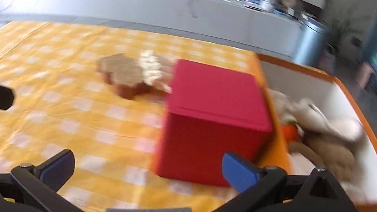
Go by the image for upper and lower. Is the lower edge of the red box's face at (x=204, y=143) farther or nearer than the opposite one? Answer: farther
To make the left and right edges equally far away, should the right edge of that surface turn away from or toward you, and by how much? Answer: turn it 1° away from me
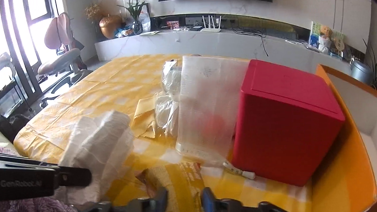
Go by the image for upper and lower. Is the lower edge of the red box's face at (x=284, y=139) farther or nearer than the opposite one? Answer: farther
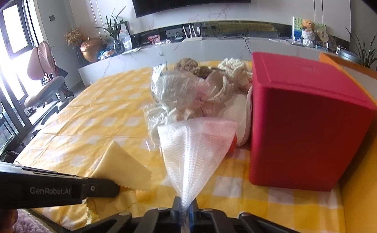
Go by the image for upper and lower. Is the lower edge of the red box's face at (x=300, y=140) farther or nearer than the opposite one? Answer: farther
